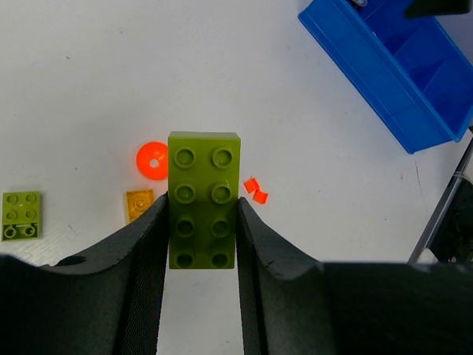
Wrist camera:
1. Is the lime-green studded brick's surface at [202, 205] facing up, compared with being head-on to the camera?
no
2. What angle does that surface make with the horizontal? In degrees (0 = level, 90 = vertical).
32 degrees
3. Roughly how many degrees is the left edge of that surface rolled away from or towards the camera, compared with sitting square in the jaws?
towards the camera by 3 degrees
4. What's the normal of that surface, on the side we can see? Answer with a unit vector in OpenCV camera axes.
(0.11, 0.22, -0.97)
